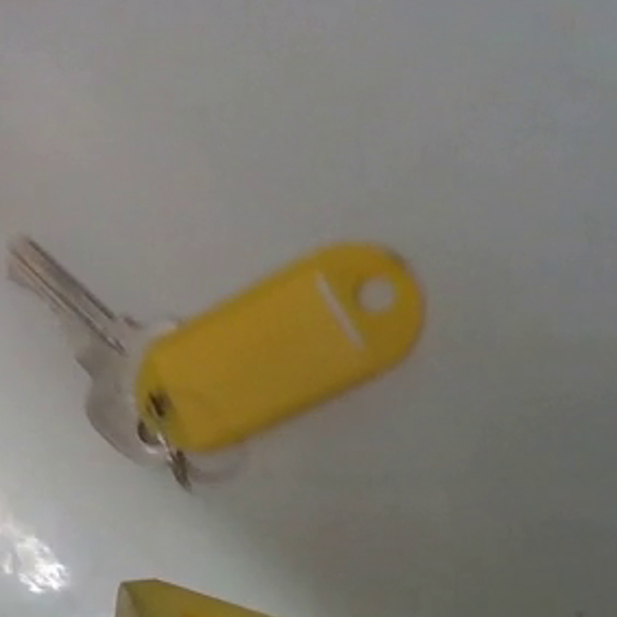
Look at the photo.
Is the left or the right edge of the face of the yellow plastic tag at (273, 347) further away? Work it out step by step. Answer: Normal (right, down, forward): x=-0.18, y=-0.15, z=-0.97
Result: left
